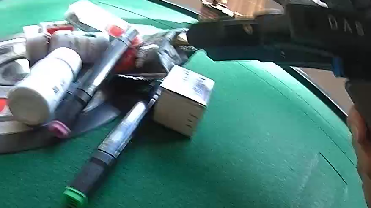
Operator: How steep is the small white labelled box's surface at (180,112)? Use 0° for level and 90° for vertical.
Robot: 89 degrees
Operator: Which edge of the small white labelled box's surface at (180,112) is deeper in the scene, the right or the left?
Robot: left
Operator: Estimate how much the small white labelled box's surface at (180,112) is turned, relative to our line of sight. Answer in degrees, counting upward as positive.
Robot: -30
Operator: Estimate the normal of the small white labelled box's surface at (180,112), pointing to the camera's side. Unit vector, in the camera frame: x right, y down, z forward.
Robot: (-0.29, 0.45, -0.85)
